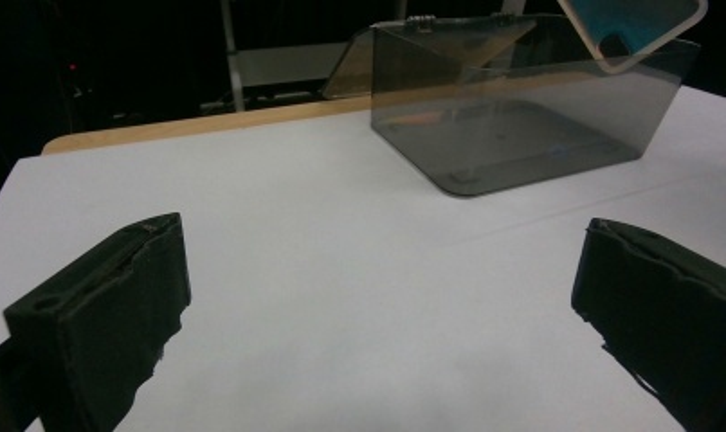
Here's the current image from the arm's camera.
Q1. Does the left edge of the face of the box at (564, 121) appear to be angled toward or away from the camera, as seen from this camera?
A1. toward

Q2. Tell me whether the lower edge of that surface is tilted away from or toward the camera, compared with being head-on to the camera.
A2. away

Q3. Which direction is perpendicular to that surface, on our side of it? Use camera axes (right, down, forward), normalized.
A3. (0.41, 0.56, -0.72)

